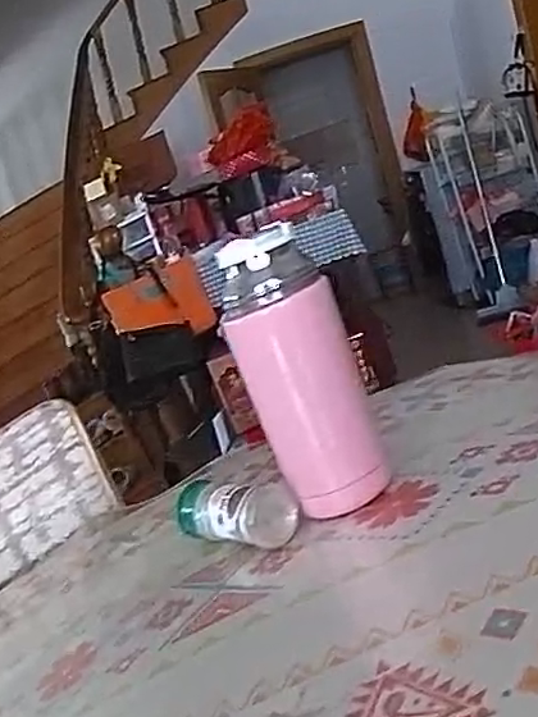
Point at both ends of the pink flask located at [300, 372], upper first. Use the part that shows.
[257, 231] and [349, 513]

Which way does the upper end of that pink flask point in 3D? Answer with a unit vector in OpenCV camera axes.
x=-0.35, y=-0.93, z=-0.14

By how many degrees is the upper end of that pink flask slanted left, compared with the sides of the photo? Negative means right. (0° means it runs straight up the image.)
18

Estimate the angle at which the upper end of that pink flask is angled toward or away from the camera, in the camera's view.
10 deg toward.

